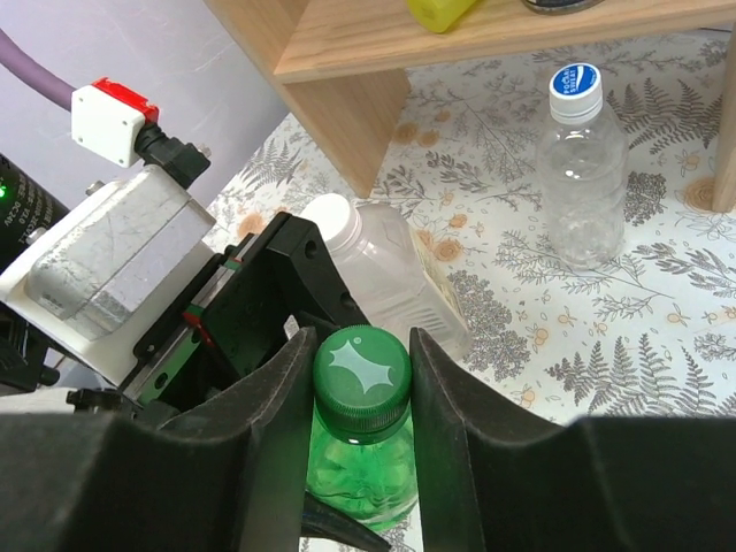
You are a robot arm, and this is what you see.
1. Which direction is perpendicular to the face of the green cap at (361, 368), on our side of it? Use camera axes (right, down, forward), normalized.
[-0.04, -0.57, -0.82]
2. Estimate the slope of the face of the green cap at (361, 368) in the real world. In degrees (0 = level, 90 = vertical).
24°
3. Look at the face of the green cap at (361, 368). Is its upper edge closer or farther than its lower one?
farther
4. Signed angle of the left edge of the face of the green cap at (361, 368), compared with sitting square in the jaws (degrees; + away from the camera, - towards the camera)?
2
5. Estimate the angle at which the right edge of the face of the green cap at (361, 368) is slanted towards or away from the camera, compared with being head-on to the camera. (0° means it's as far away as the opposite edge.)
3° towards
